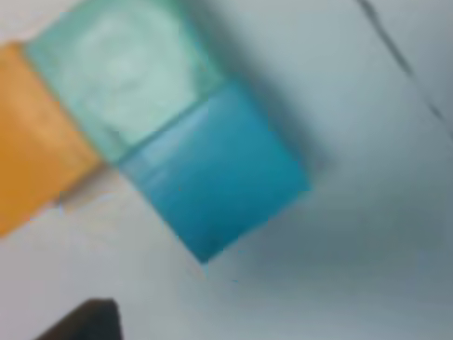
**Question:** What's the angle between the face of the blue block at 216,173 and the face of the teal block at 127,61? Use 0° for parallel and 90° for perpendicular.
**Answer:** 3°.

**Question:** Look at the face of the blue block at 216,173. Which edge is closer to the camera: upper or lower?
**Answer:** The upper edge.

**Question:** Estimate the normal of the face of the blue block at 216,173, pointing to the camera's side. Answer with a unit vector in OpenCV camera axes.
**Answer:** x=-0.02, y=0.20, z=-0.98

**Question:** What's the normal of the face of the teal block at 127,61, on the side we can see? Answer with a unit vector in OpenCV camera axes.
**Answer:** x=-0.07, y=0.18, z=-0.98

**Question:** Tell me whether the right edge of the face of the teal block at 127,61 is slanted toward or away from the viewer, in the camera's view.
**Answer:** Toward the viewer.

